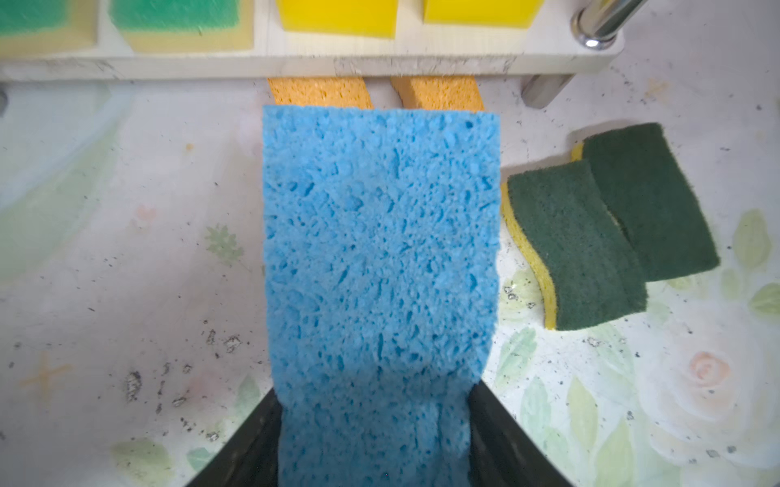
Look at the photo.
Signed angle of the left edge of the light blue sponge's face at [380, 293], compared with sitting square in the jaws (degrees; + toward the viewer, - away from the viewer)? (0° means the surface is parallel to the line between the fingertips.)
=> 4
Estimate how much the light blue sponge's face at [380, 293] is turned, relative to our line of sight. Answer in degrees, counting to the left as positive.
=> -5
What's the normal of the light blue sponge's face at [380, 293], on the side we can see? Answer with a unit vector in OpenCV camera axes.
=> [0.12, -0.05, -0.99]
